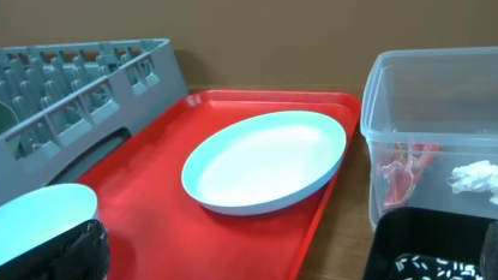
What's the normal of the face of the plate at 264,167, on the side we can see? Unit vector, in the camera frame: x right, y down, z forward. (-0.21, -0.84, -0.51)
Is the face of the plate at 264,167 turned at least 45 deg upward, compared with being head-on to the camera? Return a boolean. True
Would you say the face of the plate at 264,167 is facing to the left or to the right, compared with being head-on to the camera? Left.
